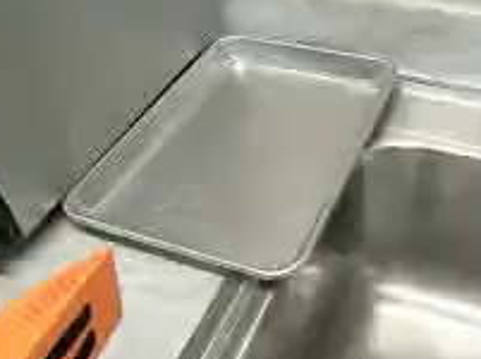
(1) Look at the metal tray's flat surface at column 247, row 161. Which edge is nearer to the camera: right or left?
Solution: Right
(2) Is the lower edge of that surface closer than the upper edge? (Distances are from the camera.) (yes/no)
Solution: Yes
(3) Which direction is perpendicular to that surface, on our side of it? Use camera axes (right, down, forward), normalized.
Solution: [-0.12, -0.70, -0.71]
